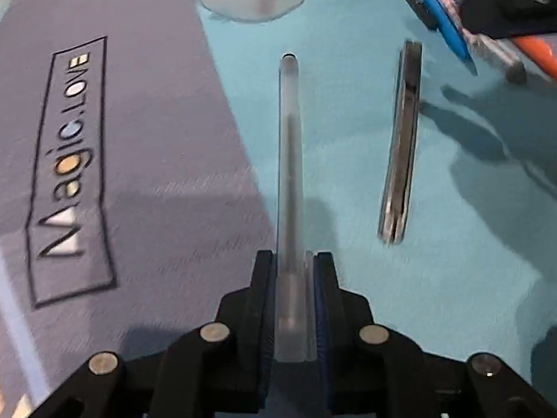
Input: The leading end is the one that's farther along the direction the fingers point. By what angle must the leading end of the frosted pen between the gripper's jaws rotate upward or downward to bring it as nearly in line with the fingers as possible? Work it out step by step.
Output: Ends: upper (288,54); lower (293,362)
Axis, lower to upper (right, down, forward): x=0.00, y=-0.89, z=0.45
Fingers: x=0.04, y=-0.36, z=0.93
Result: Turn it 42° down.
